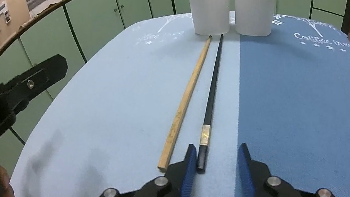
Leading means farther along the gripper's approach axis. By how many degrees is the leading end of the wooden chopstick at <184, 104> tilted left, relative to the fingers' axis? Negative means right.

-9

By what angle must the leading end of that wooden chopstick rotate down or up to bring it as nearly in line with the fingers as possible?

Turn it down by 32 deg

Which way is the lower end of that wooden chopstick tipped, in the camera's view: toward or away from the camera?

Toward

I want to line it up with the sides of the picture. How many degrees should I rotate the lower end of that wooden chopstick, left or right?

Turn it right by 20 deg

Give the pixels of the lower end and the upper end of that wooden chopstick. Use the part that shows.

<161, 171> and <210, 38>

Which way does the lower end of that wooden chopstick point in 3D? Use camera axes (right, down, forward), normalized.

[-0.30, 0.68, -0.67]

